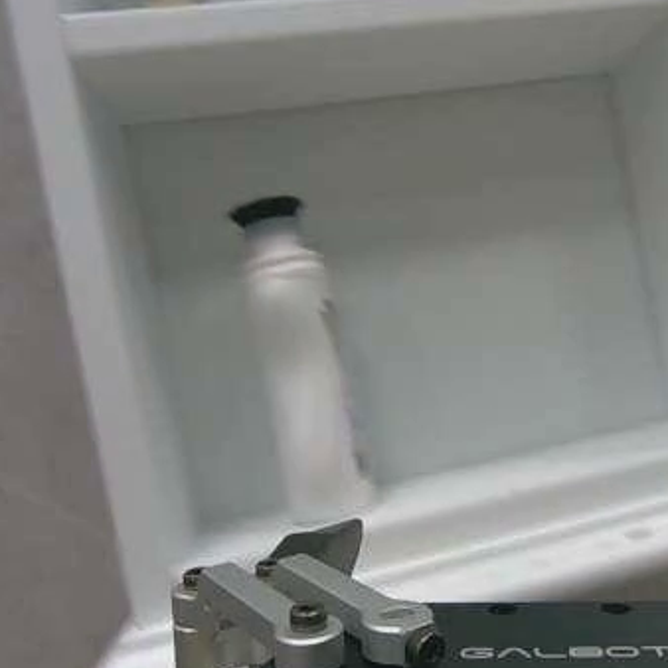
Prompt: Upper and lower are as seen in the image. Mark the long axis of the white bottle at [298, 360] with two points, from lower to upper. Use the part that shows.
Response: [330, 519] and [266, 198]

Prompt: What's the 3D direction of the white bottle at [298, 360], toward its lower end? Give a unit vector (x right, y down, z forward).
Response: (0.19, 0.98, -0.09)

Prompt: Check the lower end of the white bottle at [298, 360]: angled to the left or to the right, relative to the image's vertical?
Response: To the right

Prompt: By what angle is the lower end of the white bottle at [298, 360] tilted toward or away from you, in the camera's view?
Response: 4° toward me

